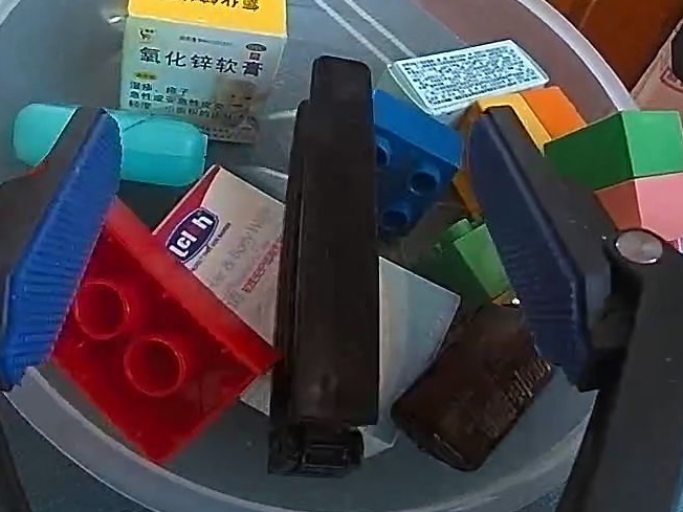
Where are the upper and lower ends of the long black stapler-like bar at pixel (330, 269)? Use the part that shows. (335, 57) and (320, 477)
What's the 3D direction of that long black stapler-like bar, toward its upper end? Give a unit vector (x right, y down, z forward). x=0.01, y=-0.90, z=0.44
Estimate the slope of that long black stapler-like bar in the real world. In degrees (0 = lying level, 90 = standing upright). 3 deg.
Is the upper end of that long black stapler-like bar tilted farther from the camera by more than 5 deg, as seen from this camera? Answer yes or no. Yes.
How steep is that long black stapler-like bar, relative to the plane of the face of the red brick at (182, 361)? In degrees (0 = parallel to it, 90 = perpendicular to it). 23 deg.
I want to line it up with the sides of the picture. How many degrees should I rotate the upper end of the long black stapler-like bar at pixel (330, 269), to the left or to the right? Turn it 2 deg left.
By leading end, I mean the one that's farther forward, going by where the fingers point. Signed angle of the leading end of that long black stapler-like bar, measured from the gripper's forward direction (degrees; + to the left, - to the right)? -4
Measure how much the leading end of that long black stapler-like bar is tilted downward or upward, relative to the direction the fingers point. 21 deg up.
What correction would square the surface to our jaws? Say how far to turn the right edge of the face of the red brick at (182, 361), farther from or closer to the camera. Turn it 9 deg farther from the camera.
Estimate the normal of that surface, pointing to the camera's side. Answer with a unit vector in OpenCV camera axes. x=-0.07, y=-0.06, z=-1.00
